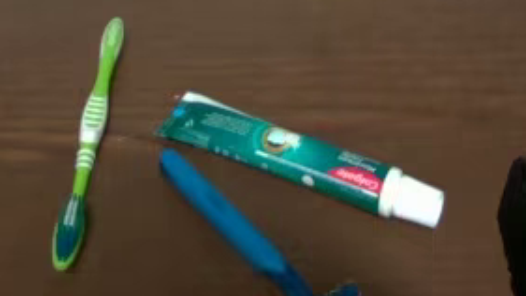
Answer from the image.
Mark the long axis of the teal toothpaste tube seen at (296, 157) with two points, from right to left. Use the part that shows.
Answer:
(441, 213) and (166, 107)
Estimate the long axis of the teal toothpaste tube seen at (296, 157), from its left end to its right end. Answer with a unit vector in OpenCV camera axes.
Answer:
x=0.86, y=0.32, z=-0.39
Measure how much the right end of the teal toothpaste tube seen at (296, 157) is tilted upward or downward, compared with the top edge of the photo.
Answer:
down by 21 degrees
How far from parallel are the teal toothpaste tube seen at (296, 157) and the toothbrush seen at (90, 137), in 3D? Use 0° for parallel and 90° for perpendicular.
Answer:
57 degrees
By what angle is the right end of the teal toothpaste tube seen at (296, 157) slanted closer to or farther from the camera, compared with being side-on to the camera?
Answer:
closer by 21 degrees
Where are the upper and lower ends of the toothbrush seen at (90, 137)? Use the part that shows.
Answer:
(116, 17) and (60, 270)
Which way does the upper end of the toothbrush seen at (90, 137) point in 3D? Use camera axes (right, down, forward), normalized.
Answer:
x=-0.05, y=-0.75, z=0.66
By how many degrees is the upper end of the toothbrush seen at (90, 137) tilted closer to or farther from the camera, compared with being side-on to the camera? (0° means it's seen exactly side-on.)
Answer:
farther by 43 degrees
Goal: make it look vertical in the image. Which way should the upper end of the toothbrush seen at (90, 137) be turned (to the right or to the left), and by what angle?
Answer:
turn it left by 13 degrees
